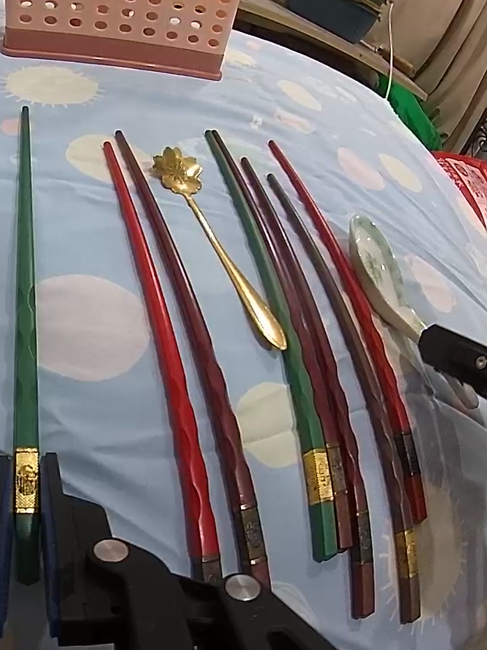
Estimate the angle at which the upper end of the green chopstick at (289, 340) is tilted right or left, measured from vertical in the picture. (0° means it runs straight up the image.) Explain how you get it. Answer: Ends: upper (207, 131); lower (325, 560)
Result: left by 15°
